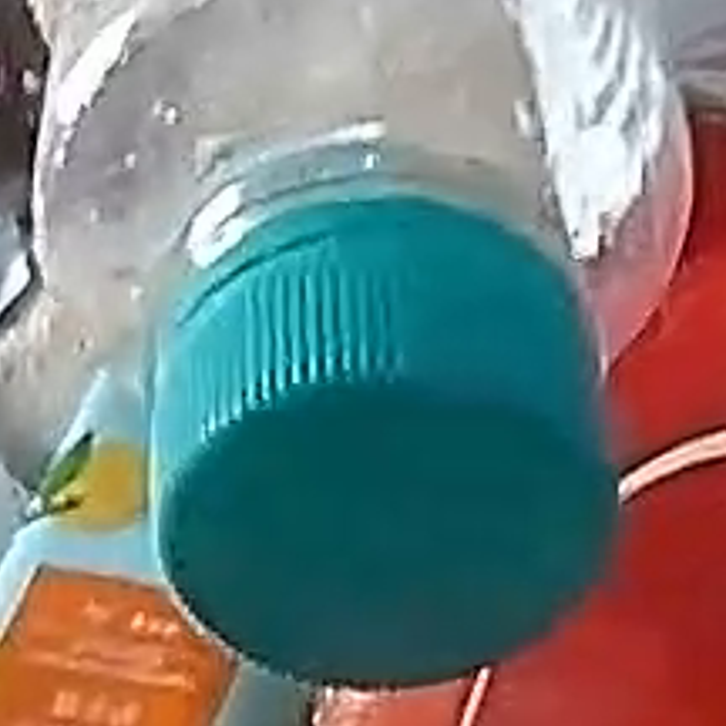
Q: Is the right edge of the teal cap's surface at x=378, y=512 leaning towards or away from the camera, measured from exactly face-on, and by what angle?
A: 4° away
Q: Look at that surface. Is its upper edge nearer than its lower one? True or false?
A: true
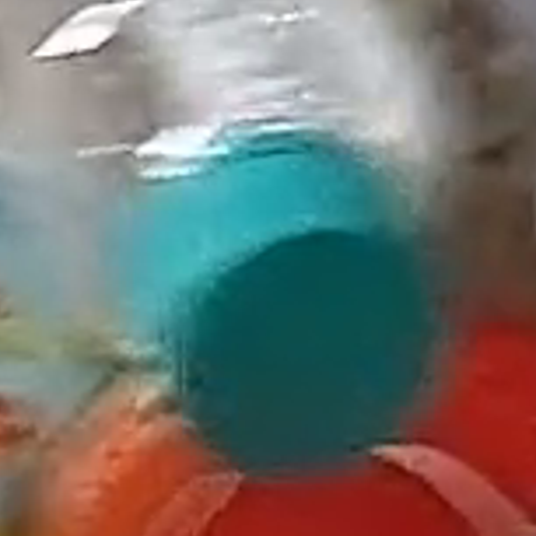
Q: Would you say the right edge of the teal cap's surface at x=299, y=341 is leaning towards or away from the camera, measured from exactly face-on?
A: away
